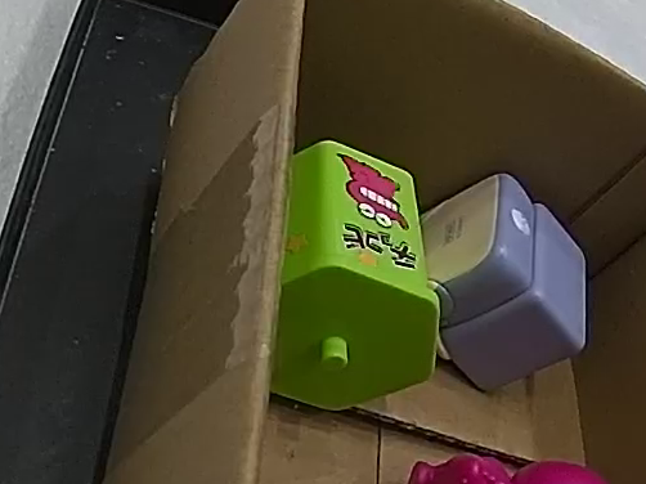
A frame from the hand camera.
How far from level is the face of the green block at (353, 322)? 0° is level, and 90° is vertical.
81°
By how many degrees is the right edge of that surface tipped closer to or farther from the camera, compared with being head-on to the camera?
4° farther from the camera
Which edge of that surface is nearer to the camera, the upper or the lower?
The upper edge
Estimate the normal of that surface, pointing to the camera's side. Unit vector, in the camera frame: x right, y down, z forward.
[0.03, 0.66, -0.75]
